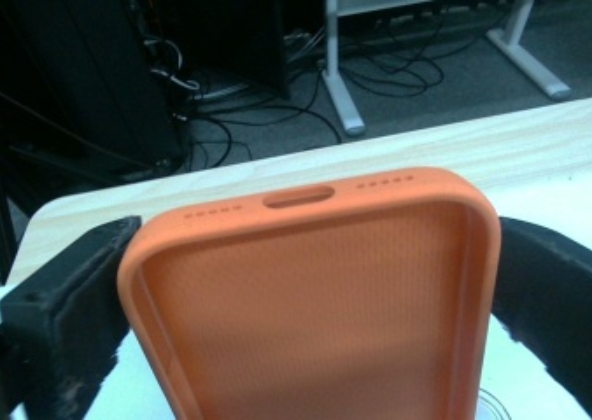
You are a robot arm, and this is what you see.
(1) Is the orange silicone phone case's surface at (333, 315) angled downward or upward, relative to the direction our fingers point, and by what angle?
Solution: down by 10°
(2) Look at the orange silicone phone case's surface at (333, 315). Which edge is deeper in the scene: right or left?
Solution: right
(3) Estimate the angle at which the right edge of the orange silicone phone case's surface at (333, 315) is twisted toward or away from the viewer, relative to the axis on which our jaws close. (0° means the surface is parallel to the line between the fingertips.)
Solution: away by 4°
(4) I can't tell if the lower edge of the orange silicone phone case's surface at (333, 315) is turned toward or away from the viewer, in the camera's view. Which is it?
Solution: away
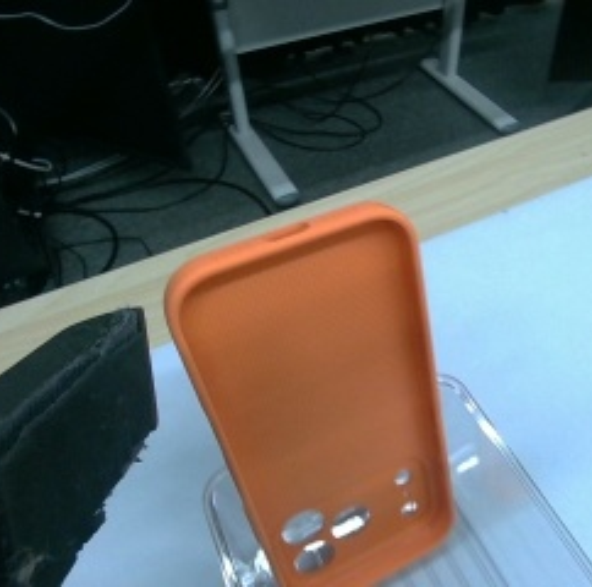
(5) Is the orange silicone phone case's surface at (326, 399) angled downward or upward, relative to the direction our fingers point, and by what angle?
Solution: down by 9°
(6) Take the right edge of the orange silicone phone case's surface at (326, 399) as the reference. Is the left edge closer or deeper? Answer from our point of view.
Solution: closer
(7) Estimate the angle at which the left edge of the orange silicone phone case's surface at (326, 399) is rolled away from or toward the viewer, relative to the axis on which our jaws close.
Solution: toward by 24°
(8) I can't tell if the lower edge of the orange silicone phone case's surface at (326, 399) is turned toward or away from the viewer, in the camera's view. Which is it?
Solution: away
